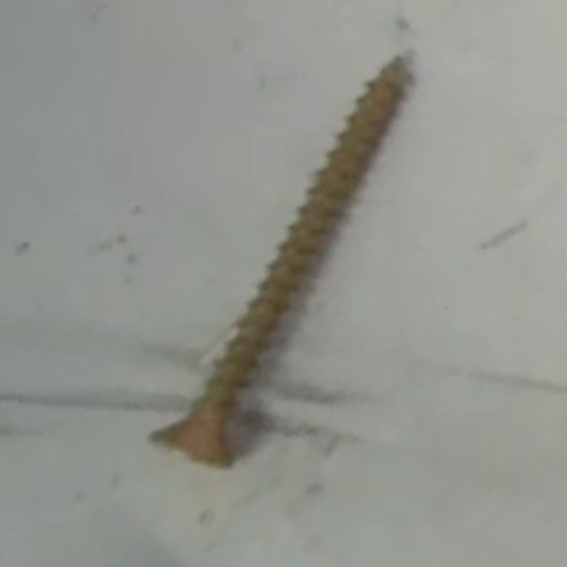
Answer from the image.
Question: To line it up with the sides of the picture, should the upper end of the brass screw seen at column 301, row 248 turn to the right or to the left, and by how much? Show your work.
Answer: Ends: upper column 405, row 56; lower column 187, row 458
Result: Turn it 28° left

